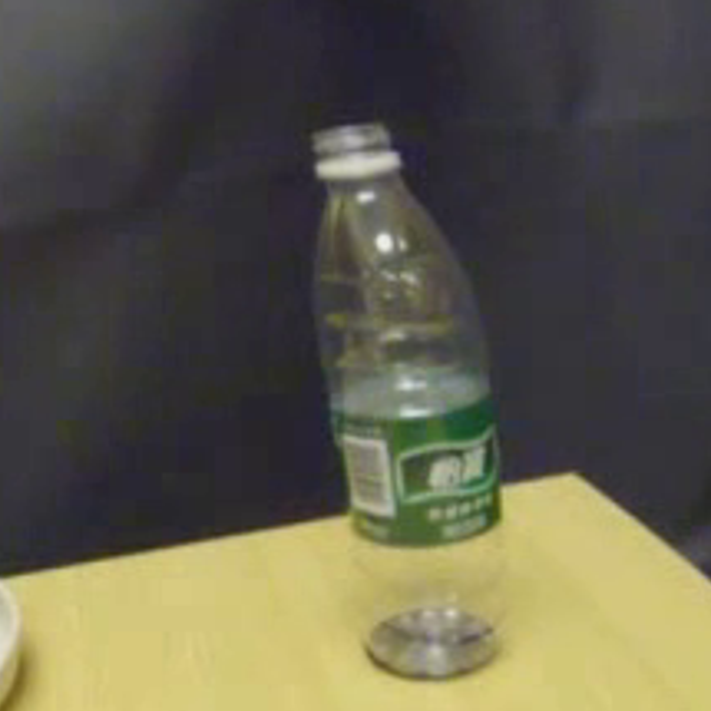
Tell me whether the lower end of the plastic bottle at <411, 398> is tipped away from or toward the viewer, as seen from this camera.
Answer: Away.
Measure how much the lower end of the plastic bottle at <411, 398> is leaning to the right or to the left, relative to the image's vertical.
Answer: 8° right.
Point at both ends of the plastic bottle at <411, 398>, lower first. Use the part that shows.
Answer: <428, 676> and <354, 124>
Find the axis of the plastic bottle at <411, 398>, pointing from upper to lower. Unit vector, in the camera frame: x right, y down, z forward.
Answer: x=0.12, y=0.98, z=0.18
